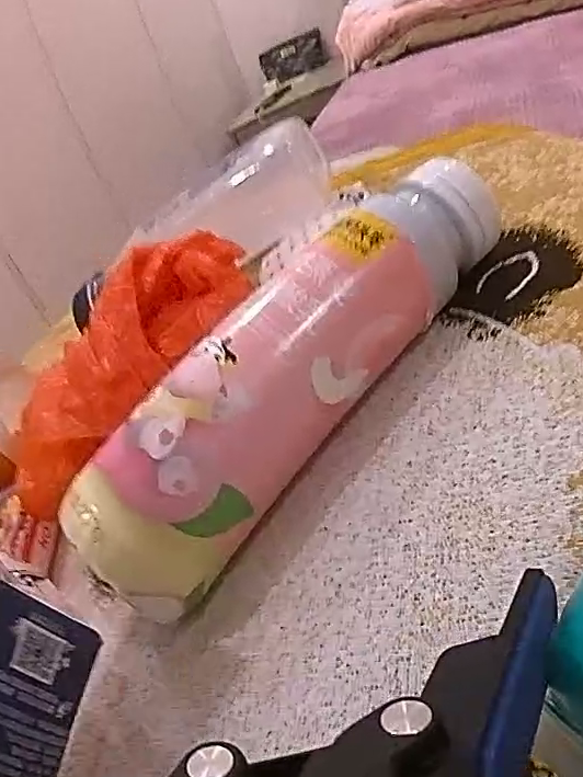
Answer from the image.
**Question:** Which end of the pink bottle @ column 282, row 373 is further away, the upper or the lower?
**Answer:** The upper end.

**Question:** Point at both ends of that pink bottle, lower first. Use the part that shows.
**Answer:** column 107, row 585 and column 487, row 185

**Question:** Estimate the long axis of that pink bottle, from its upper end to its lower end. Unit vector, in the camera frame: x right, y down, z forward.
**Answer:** (-0.69, 0.69, -0.23)

